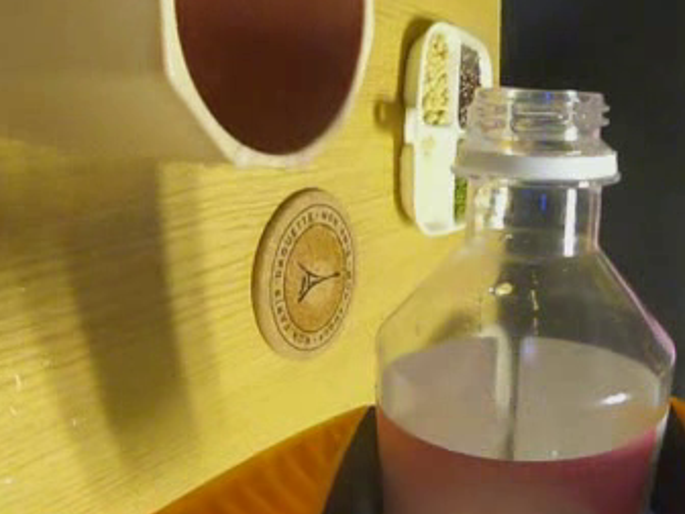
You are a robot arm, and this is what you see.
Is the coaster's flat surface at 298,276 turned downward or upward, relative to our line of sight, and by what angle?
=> down by 5°
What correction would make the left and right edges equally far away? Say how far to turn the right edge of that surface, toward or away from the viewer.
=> turn it toward the viewer by 52°
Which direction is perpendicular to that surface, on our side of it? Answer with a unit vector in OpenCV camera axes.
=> x=0.83, y=0.03, z=-0.56
